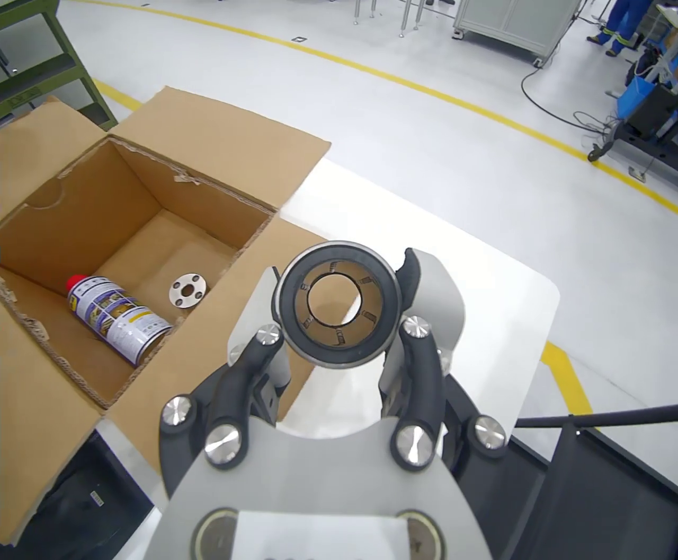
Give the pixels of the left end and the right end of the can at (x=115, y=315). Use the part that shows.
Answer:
(x=73, y=276) and (x=154, y=350)
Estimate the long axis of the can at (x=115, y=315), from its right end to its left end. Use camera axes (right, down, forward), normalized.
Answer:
(-0.85, -0.49, 0.20)
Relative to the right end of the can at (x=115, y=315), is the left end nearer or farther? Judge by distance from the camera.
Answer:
farther
